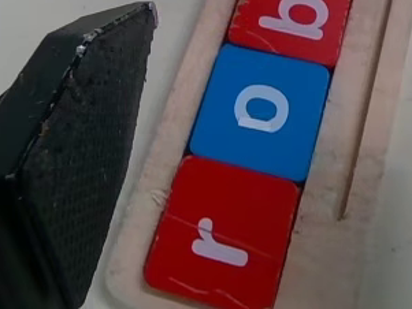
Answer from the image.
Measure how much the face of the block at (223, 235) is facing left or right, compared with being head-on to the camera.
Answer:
6° left
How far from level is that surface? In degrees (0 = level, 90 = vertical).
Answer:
2°
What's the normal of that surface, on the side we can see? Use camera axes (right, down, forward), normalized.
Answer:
[-0.13, -0.20, -0.97]
